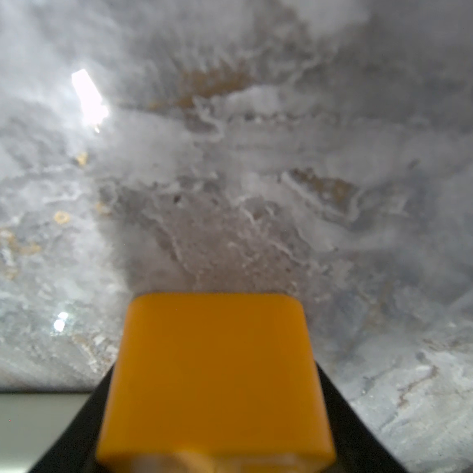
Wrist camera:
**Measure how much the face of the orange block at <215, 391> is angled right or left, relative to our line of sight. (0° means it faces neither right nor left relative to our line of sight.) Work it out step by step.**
Normal (right, down, forward): x=0.09, y=-0.48, z=-0.87
Result: 2 deg right

